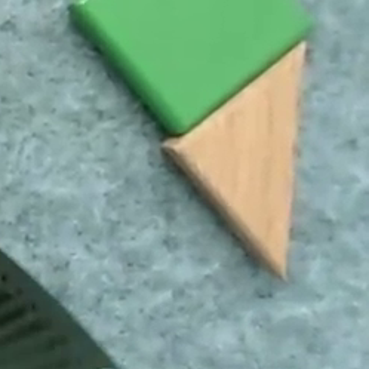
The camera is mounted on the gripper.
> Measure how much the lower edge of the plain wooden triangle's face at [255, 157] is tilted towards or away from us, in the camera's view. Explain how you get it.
Normal (right, down, forward): x=0.37, y=0.14, z=-0.92
Result: 6° away from us.
